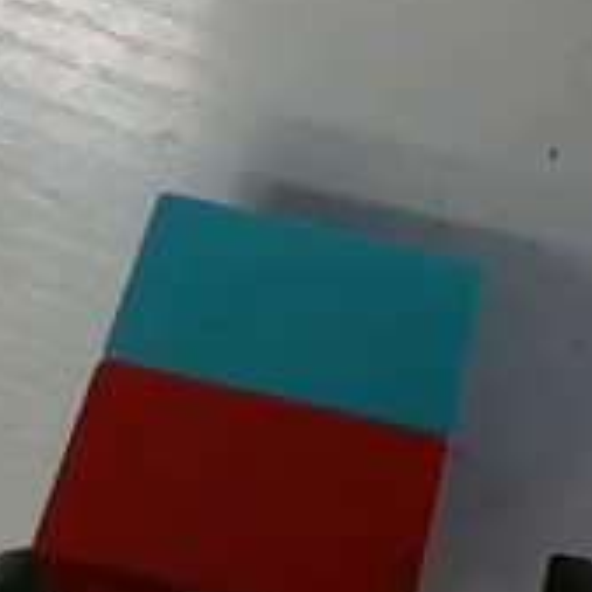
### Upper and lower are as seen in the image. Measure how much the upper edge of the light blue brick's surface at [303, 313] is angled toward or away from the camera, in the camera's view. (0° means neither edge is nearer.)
Away by 34 degrees.

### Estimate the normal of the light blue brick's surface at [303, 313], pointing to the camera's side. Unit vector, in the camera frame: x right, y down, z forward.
(0.06, -0.57, -0.82)

